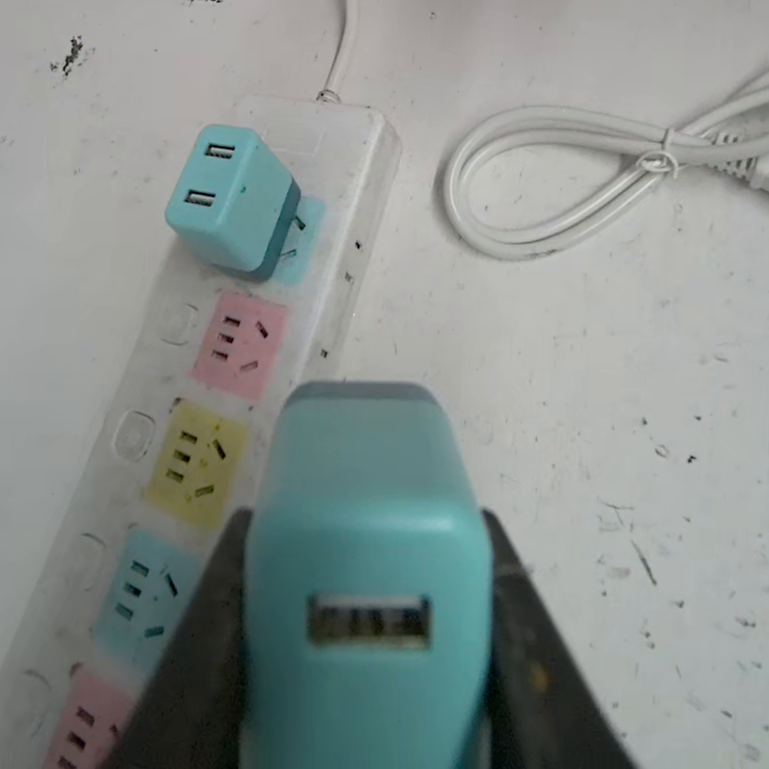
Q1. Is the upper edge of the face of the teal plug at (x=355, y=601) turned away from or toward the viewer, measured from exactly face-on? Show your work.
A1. Normal (right, down, forward): x=0.01, y=0.27, z=-0.96
Result: Toward the viewer

